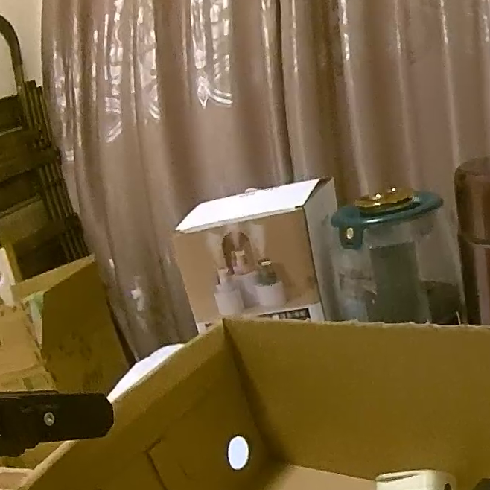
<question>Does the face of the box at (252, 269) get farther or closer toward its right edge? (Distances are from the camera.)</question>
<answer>Closer</answer>
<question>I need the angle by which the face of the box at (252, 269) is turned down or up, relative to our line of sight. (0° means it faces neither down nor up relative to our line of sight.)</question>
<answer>20 degrees down</answer>
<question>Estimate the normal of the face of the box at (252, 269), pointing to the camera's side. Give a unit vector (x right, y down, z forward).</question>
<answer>x=-0.34, y=0.29, z=-0.89</answer>
